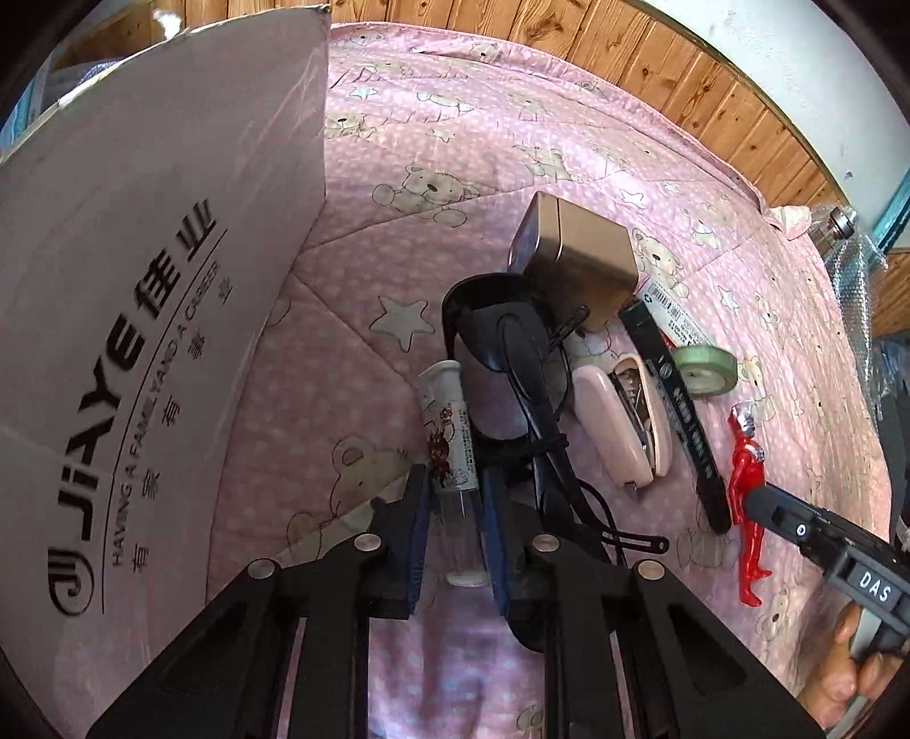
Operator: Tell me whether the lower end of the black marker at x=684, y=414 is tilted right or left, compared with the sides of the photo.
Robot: Right.
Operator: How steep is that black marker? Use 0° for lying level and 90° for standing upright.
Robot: 7°.
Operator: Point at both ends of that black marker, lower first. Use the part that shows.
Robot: x=724, y=533 and x=628, y=302
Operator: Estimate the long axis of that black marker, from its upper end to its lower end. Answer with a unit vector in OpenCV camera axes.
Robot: (0.43, 0.88, -0.20)
